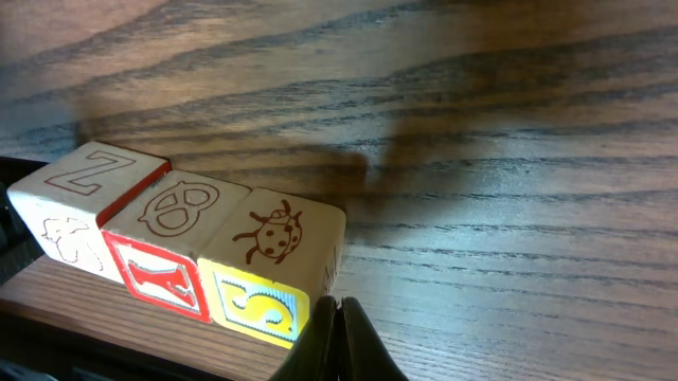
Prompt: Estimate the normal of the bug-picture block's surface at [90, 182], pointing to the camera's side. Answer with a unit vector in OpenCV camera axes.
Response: (0.07, -0.78, -0.62)

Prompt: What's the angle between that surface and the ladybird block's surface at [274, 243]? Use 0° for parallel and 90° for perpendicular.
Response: 1°.

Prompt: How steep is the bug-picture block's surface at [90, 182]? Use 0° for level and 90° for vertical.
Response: 90°.

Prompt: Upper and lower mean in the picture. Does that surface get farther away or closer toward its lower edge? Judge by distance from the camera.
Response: Closer.

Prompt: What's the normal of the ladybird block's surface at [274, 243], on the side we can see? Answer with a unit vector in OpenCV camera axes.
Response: (0.09, -0.78, -0.62)

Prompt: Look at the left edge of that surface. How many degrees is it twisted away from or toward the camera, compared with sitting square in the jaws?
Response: 5° toward.

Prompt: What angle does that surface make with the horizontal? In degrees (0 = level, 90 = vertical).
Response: 90°.

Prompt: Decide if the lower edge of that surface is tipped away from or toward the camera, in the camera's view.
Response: Toward.

